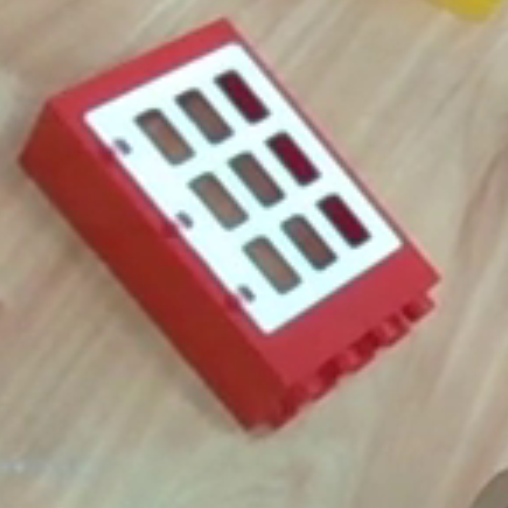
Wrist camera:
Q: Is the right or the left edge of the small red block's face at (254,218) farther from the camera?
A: Right
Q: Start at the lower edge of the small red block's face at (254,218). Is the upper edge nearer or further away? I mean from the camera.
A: Further away
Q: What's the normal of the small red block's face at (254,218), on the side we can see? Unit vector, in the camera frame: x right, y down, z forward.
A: [0.35, -0.46, -0.82]
